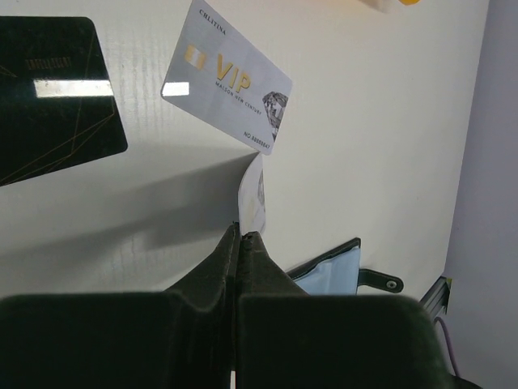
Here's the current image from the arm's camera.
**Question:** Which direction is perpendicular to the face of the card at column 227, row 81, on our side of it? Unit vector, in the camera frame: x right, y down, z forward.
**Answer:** [0.71, 0.18, -0.68]

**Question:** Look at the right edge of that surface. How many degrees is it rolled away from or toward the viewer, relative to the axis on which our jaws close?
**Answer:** Away from the viewer by 46°.

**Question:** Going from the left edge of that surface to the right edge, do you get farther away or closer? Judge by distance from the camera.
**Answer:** Farther away.

